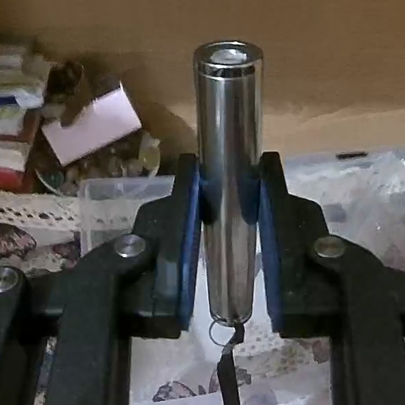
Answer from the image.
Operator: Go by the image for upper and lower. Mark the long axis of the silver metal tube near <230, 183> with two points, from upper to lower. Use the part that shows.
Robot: <229, 41> and <232, 323>
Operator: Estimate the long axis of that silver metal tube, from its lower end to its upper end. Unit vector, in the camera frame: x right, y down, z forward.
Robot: (-0.04, -0.81, -0.59)
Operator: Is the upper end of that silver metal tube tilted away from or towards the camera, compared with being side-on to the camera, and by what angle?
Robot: Towards by 38°
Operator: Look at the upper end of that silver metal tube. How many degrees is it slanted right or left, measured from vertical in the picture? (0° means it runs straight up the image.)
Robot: Left by 1°
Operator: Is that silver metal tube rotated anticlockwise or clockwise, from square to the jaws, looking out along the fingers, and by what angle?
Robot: Anticlockwise by 1°
